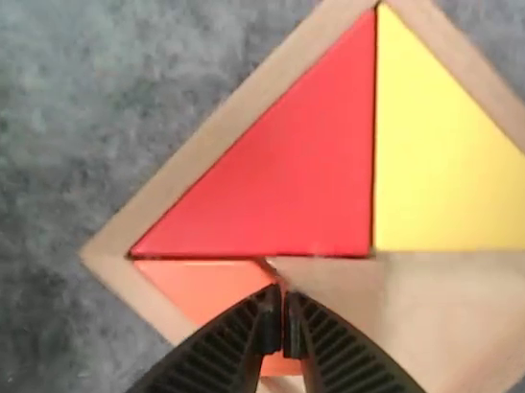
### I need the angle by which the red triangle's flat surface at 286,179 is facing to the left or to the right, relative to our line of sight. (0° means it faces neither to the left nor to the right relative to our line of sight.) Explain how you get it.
Normal (right, down, forward): [-0.08, 0.09, -0.99]
Result: To the left by 1 degree

